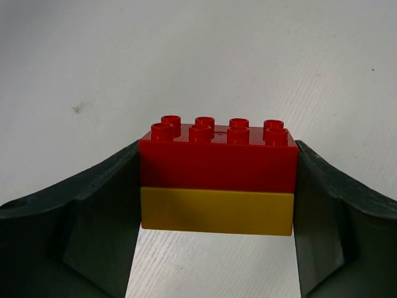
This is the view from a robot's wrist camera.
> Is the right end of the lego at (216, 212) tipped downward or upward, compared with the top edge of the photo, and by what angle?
3° down
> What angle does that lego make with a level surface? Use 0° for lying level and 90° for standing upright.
5°
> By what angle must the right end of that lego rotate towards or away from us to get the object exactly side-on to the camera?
Turn it 5° away from us
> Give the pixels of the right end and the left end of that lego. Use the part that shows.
(294, 215) and (138, 208)
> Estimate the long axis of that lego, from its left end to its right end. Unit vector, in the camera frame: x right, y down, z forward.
[0.99, 0.04, -0.14]
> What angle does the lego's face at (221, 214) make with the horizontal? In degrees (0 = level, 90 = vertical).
36°
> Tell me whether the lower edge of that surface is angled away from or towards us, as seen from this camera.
Away
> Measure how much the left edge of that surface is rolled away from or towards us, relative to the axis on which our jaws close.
3° away
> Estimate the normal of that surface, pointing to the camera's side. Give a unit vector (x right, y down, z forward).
[-0.14, 0.36, -0.92]
